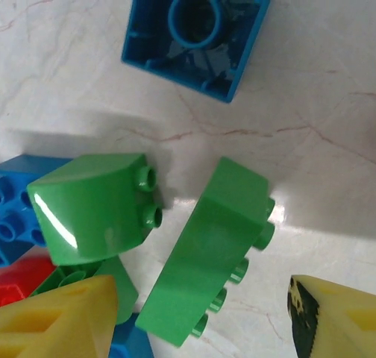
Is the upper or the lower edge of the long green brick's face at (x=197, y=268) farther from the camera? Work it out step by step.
Normal (right, down, forward): (-0.26, 0.41, -0.87)
Result: lower
